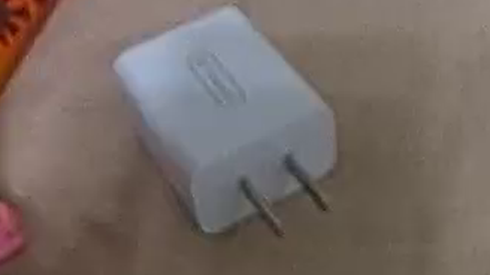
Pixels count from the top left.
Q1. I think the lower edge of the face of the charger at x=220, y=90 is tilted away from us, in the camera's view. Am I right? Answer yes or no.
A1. no

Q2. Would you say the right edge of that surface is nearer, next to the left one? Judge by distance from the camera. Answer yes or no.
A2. yes

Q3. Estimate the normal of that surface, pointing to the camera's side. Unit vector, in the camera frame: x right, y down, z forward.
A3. x=-0.13, y=-0.57, z=-0.81

